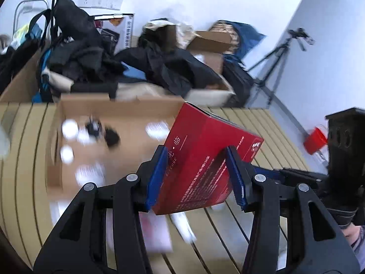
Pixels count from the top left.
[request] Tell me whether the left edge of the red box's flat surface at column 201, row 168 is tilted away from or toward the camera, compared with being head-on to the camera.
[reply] Toward the camera
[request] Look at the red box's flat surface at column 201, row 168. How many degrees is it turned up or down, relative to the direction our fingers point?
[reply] 5° down
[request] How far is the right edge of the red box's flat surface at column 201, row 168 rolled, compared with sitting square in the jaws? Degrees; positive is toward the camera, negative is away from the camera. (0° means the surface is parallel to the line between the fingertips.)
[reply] -31
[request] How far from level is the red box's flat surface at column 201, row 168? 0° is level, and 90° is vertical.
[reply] 62°
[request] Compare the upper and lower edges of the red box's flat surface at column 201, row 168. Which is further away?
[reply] The lower edge
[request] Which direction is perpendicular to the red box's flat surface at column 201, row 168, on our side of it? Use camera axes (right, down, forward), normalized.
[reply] [0.45, 0.44, -0.78]
